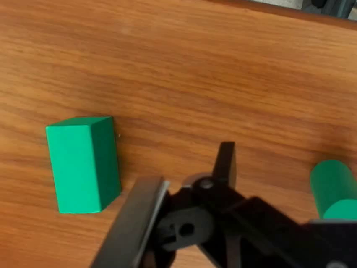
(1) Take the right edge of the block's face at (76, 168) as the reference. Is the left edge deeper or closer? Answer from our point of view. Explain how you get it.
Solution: Normal (right, down, forward): [-0.26, 0.24, -0.93]
Result: Deeper.
